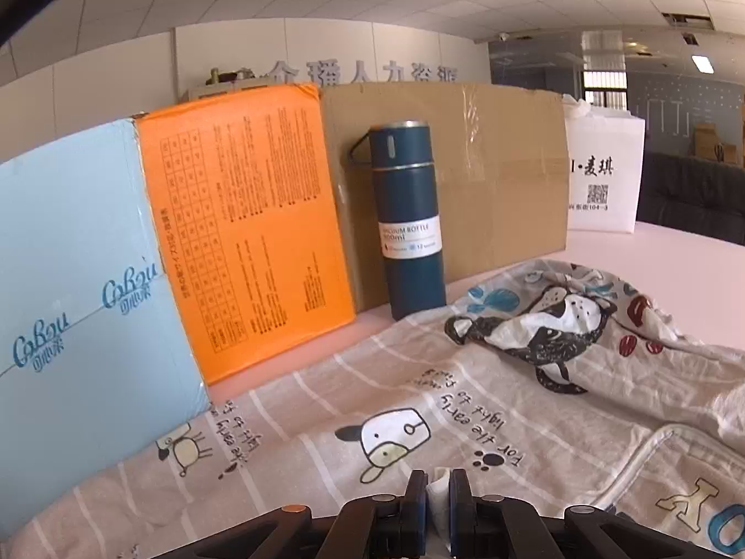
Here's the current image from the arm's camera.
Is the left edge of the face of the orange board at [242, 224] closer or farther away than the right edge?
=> Closer.
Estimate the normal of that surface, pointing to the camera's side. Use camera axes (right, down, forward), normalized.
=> (0.51, 0.17, -0.84)
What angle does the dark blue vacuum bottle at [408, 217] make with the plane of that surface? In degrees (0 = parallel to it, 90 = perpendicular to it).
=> 1°.
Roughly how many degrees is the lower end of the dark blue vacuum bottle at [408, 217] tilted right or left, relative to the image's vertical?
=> Right by 8°.
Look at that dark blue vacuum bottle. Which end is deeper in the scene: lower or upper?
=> Lower.
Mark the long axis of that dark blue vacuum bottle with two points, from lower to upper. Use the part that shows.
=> [421, 314] and [395, 121]
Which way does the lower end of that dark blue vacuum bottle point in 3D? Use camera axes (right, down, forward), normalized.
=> (0.18, 0.93, 0.31)
